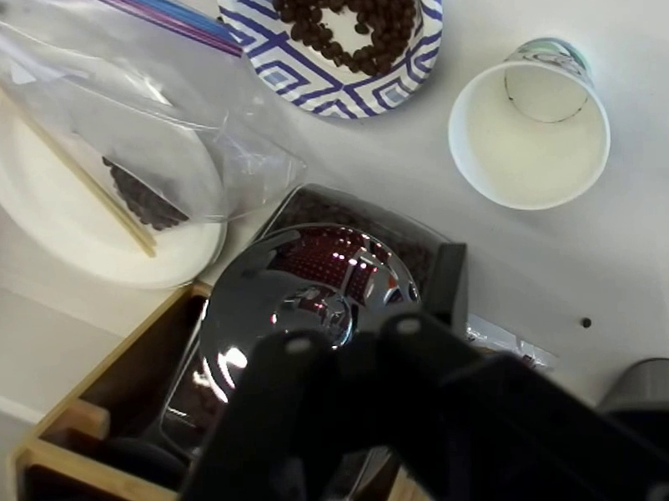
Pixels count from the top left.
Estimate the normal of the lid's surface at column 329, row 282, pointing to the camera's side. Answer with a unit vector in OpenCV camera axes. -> (0.07, -0.17, -0.98)
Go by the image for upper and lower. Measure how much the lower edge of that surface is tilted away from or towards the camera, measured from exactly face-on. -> Towards the camera by 7°.
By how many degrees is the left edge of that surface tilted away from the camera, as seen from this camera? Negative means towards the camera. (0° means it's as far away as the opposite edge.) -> -4
